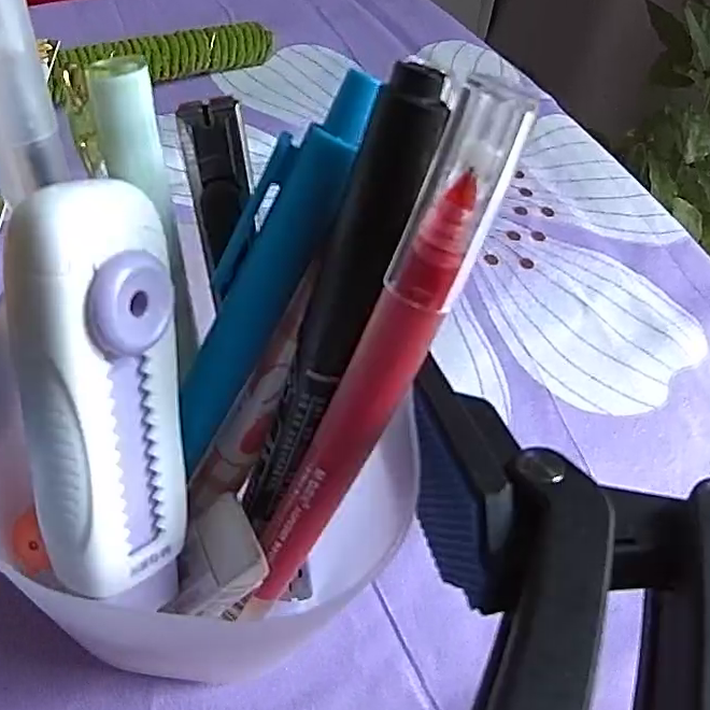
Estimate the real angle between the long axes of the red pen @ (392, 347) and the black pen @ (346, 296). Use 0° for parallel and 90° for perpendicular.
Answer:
3 degrees.
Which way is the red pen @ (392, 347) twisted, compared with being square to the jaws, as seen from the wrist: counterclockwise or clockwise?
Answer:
Clockwise.
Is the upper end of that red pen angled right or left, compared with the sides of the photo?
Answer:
Right.
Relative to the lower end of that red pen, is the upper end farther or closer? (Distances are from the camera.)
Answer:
Closer.
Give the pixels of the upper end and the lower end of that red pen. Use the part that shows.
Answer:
(502, 83) and (253, 596)
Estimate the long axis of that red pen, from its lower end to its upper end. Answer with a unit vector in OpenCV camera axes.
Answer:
(0.37, -0.81, -0.46)
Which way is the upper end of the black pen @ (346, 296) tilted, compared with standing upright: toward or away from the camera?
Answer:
Away from the camera.
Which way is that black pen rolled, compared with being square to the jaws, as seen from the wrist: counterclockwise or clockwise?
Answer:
Clockwise.
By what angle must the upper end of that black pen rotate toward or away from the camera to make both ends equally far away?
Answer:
Turn it away from the camera by 25 degrees.
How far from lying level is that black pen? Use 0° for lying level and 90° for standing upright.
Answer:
60 degrees.
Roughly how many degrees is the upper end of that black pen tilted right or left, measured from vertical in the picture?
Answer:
Right by 21 degrees.
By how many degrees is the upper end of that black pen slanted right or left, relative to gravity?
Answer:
Right by 6 degrees.
